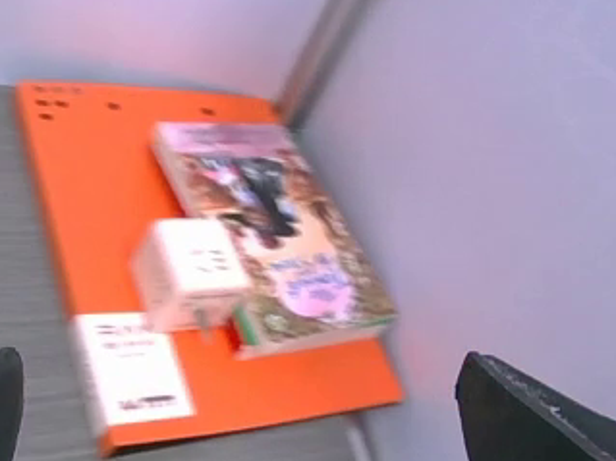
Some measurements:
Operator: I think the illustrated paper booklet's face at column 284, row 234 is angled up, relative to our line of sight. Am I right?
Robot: Yes.
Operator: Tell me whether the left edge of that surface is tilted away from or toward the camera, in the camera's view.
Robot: Toward.
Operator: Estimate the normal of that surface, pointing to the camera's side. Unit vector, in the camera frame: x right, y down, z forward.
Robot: [0.50, -0.60, -0.62]
